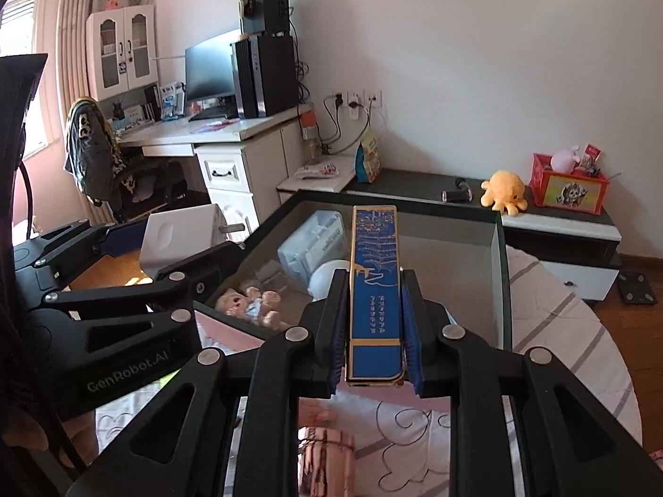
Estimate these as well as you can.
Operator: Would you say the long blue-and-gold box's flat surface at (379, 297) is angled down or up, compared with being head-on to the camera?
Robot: up
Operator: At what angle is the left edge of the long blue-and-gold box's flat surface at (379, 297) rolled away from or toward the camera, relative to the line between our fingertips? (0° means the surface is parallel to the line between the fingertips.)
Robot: 0°
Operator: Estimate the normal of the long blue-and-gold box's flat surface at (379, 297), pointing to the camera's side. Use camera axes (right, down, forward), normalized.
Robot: x=-0.09, y=-0.63, z=-0.77
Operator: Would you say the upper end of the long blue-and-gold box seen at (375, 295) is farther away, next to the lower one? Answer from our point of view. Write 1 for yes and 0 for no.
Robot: 1
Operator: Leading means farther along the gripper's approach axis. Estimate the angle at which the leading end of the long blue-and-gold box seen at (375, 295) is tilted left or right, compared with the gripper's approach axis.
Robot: right by 1°
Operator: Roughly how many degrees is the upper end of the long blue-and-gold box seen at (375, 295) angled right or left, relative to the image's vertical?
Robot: right by 1°
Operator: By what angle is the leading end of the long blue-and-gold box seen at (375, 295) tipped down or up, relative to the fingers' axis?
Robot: up by 28°
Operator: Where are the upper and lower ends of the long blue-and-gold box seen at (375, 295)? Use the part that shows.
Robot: (376, 205) and (374, 384)
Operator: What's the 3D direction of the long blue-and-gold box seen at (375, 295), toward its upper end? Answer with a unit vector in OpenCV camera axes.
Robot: x=0.11, y=-0.78, z=0.62
